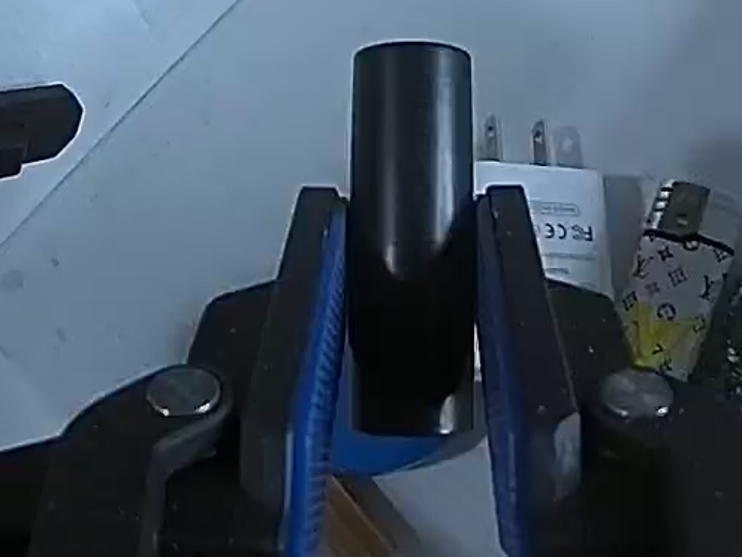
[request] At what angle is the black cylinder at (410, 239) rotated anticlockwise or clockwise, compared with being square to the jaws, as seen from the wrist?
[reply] 0°
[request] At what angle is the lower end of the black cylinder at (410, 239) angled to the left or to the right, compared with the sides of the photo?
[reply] 0°
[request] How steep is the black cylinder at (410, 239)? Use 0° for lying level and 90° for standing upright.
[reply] 13°
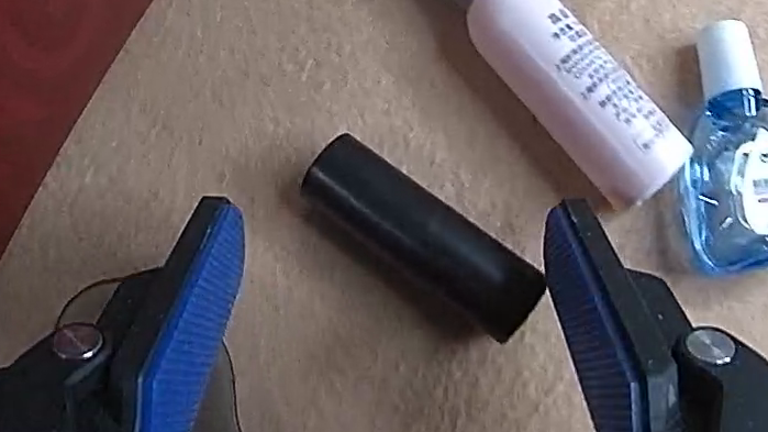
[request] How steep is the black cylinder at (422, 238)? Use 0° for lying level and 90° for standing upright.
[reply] 1°
